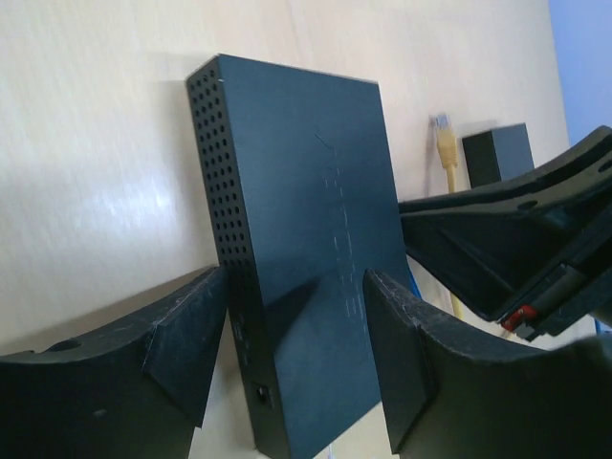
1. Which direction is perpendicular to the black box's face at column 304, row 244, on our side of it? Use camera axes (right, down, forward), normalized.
[0.68, -0.05, -0.73]
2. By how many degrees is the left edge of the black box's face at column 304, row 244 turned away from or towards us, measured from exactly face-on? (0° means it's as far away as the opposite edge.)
Towards by 42 degrees.
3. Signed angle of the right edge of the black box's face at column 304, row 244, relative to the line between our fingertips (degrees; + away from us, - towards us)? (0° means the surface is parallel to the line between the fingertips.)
43
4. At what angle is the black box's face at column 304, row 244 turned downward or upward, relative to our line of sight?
Up by 2 degrees.
